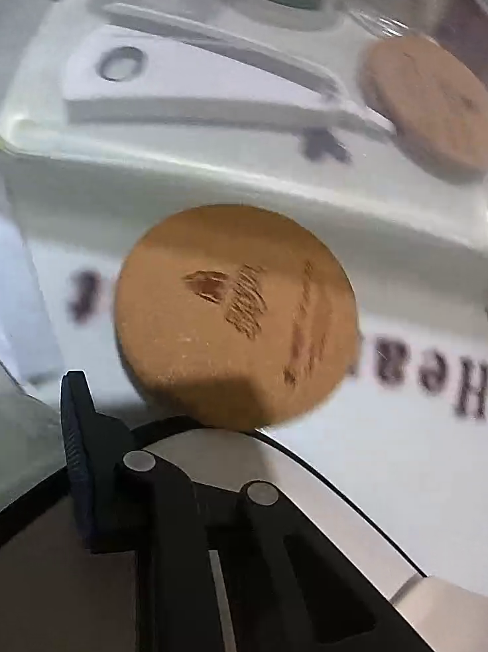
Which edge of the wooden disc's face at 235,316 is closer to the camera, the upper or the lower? The lower edge.
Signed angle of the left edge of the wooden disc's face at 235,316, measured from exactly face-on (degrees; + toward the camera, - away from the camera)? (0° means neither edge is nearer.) 6
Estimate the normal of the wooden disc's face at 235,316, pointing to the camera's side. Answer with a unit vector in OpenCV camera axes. (0.13, -0.21, -0.97)
